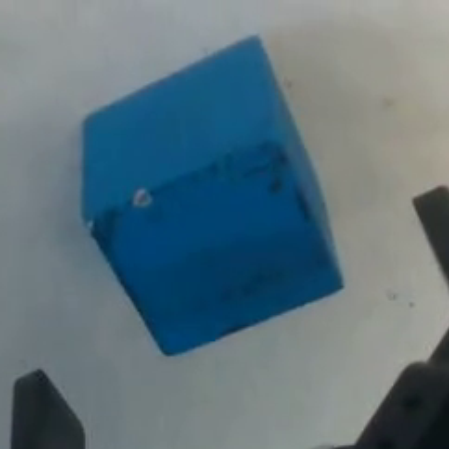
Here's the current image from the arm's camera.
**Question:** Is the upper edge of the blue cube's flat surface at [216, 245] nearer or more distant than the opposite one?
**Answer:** Nearer.

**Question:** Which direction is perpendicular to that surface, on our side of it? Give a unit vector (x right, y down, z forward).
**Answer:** [0.07, 0.54, -0.84]

